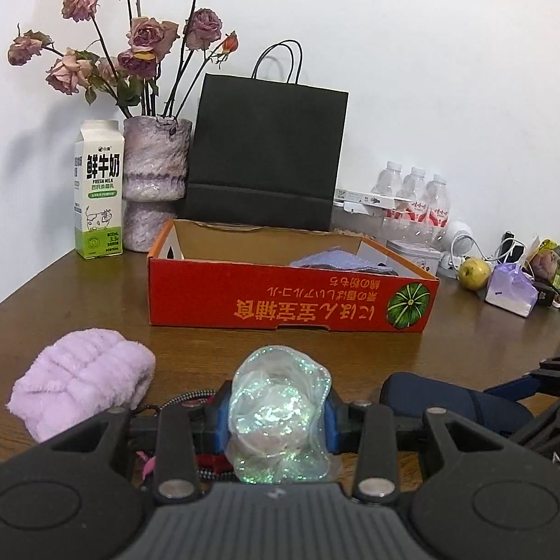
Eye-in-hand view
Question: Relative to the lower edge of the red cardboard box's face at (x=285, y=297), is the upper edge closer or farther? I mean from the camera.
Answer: closer

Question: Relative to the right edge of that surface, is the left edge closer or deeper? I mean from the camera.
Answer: closer

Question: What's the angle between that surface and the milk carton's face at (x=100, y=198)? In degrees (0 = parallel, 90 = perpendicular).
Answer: 33°

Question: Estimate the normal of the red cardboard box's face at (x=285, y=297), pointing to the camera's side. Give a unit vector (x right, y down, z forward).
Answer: [0.20, 0.38, -0.90]

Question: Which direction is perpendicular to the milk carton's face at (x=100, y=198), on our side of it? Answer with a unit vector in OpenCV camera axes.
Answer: [0.70, 0.29, -0.65]

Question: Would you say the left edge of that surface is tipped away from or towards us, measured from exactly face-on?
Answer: towards

